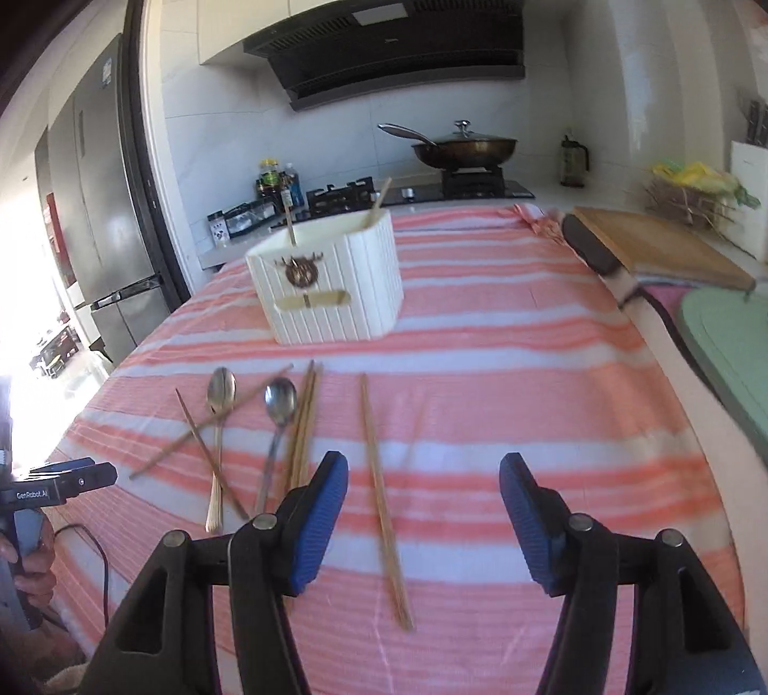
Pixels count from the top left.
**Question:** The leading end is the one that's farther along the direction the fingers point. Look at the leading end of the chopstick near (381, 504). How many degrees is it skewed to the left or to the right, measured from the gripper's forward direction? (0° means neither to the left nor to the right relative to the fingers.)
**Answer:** 14 degrees left

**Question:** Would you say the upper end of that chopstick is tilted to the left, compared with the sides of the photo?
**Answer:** yes

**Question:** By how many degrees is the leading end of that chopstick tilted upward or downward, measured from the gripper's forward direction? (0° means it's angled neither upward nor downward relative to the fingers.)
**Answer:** 21 degrees up

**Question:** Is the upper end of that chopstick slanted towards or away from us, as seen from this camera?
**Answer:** away

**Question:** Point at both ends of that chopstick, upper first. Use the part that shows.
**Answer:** (361, 374) and (408, 631)

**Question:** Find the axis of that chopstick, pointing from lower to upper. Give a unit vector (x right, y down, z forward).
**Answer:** x=-0.13, y=-0.52, z=0.85

